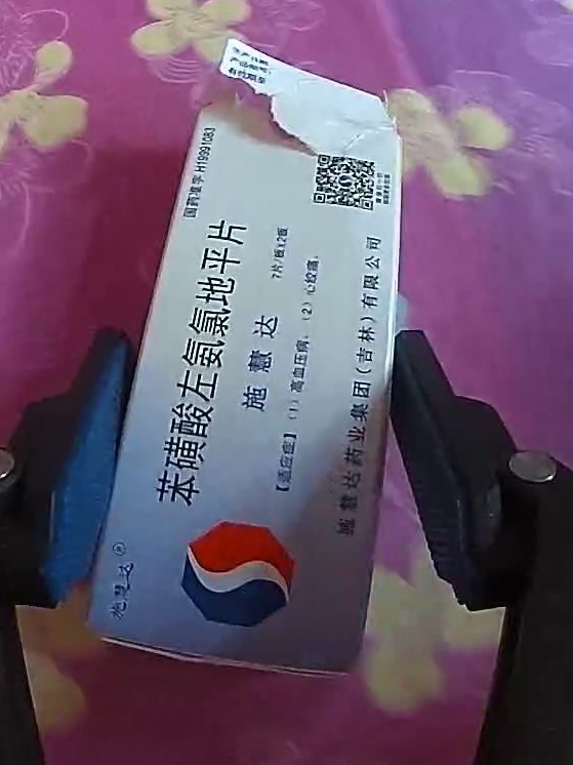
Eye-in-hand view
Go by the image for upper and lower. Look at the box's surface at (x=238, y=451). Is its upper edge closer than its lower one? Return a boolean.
False
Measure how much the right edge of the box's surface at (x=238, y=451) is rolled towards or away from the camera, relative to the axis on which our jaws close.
0°
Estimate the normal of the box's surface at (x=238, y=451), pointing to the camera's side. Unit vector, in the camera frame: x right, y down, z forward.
(0.06, -0.30, -0.95)
